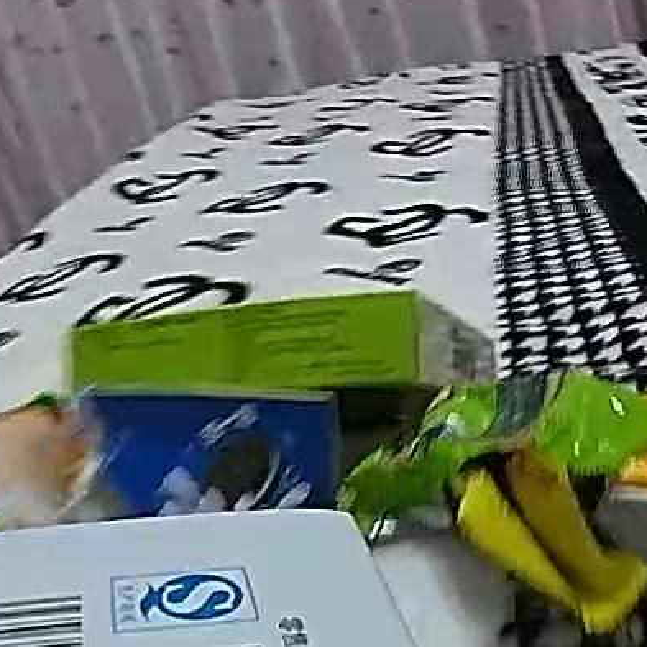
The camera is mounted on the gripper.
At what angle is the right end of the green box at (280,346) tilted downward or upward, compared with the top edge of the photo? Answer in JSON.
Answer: {"direction": "up", "degrees": 3}
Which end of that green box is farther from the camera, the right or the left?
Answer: left
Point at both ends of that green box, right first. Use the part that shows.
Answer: (491,340) and (68,361)
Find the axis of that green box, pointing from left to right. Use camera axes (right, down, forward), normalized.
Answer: [0.91, -0.06, -0.41]
